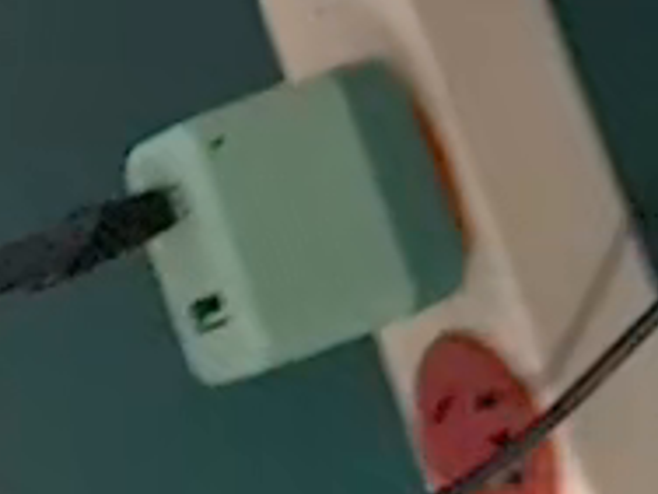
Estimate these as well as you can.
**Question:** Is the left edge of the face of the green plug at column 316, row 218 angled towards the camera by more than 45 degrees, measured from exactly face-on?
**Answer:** No

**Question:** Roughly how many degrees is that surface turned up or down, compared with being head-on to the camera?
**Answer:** Up by 10 degrees

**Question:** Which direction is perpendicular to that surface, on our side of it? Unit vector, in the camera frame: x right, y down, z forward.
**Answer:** (0.42, -0.14, -0.90)

